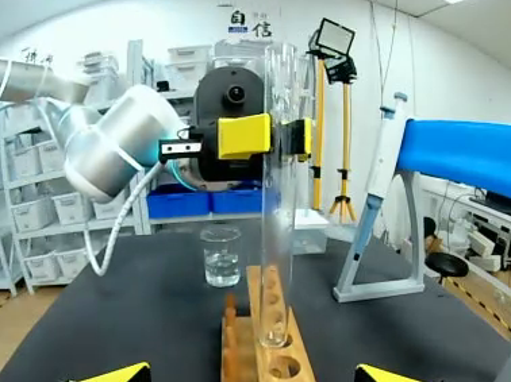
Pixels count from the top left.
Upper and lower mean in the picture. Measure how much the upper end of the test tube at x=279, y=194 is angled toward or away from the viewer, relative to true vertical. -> 3° away.
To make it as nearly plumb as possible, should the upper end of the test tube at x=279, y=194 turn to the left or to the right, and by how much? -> Turn it 2° left.
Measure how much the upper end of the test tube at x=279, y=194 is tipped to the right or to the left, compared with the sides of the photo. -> 2° right.
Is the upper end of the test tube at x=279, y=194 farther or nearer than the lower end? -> Nearer.
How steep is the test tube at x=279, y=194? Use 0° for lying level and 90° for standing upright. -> 86°.
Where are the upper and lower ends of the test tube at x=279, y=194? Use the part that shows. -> x=282, y=43 and x=271, y=347
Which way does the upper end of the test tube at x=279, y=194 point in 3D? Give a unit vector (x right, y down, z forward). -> [0.02, -0.99, -0.11]
